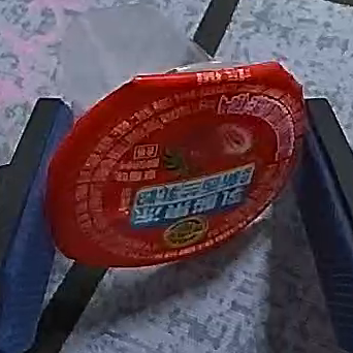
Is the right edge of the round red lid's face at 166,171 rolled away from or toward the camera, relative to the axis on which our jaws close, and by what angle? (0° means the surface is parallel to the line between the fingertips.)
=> 18 deg away.
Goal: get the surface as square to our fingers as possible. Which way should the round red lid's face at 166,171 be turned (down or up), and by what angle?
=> Turn it 8 deg up.
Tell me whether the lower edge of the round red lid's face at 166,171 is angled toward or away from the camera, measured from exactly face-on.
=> Away.
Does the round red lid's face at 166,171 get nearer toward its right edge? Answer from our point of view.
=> No.
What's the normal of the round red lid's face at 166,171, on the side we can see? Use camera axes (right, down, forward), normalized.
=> x=0.32, y=0.64, z=-0.70
